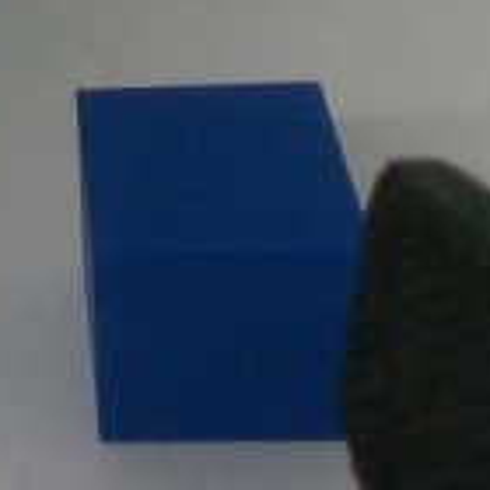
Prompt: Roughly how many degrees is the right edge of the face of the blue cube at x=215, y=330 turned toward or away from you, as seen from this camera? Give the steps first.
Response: Normal (right, down, forward): x=0.10, y=0.72, z=-0.69
Result: 7° away

